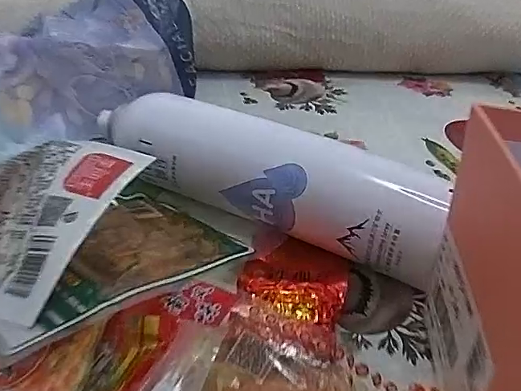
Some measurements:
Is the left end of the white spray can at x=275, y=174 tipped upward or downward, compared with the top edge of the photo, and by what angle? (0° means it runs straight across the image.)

up by 21 deg

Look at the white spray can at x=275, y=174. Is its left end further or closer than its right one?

further

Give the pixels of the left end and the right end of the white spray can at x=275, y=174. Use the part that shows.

x=101, y=113 and x=443, y=245

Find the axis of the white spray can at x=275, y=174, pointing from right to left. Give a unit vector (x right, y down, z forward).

(-0.86, -0.34, 0.38)

